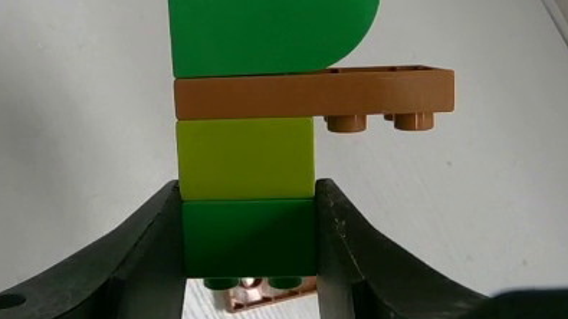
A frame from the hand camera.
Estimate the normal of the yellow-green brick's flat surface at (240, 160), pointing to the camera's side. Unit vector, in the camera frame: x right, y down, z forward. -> (-0.02, 0.24, -0.97)
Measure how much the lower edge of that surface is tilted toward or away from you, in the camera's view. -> 14° away from me
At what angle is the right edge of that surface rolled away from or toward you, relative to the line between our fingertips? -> 2° toward me
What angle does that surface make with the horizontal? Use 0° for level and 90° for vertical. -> 35°
